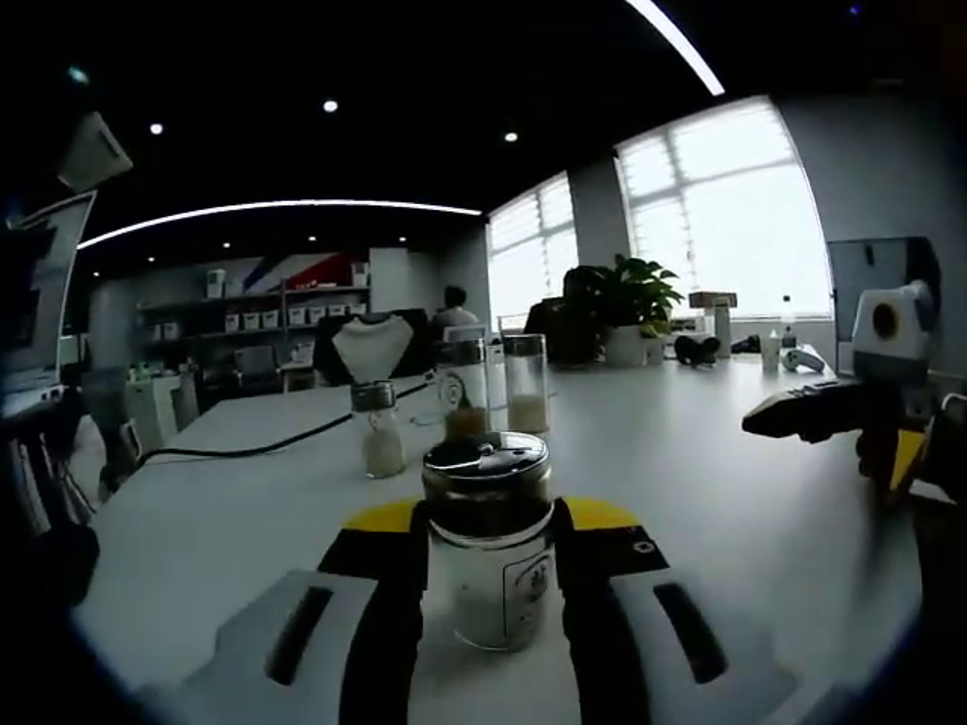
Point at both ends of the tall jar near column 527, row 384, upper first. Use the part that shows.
column 524, row 335 and column 528, row 433

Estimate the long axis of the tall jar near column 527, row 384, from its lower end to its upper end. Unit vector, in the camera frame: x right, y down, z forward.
x=-0.06, y=-0.99, z=-0.11

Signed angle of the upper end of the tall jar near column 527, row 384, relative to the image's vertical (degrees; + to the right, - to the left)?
-2

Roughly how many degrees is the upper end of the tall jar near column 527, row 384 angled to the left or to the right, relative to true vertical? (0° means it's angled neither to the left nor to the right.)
1° right.

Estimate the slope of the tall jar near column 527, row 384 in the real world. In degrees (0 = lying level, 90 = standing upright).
88°.

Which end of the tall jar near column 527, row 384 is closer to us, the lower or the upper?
Upper.

